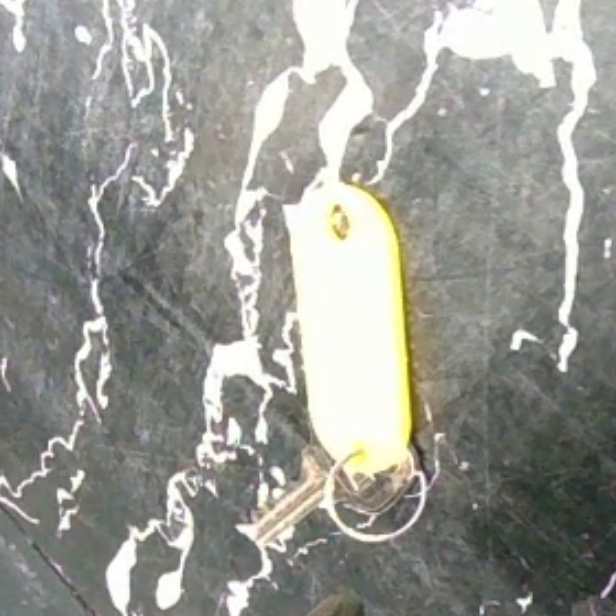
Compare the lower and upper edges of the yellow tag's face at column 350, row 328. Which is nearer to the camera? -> Upper.
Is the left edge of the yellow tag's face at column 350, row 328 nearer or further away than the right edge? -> Further away.
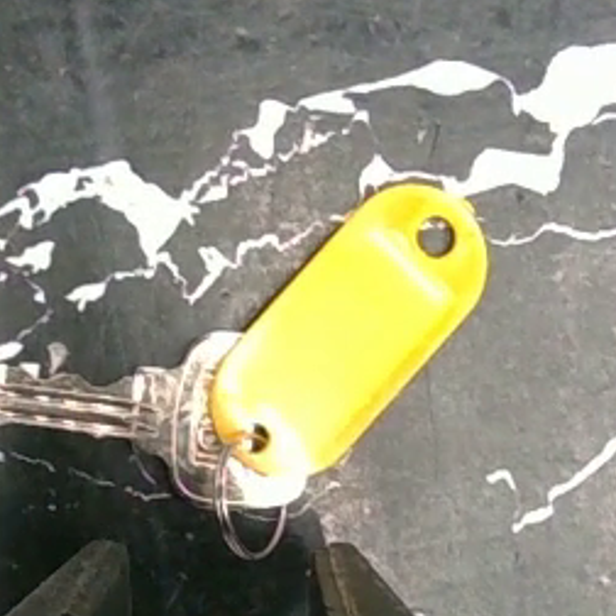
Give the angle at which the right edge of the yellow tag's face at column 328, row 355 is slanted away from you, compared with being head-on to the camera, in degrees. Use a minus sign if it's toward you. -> 7
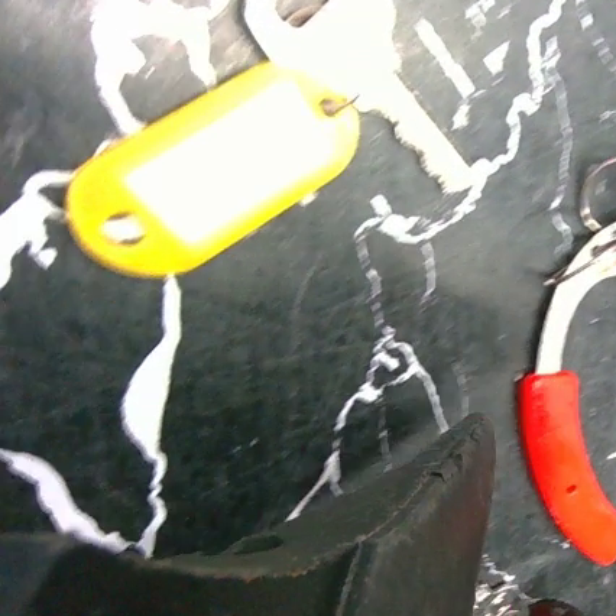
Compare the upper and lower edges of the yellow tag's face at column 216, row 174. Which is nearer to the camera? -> Upper.
